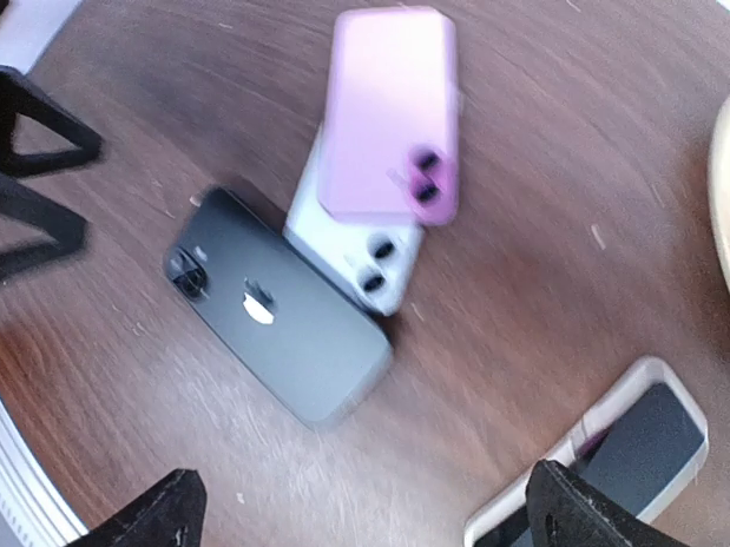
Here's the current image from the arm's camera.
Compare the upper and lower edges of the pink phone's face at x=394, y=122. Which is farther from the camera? Upper
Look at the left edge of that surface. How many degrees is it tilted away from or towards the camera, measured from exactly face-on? 9 deg away
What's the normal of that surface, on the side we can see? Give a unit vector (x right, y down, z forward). (-0.21, -0.14, -0.97)
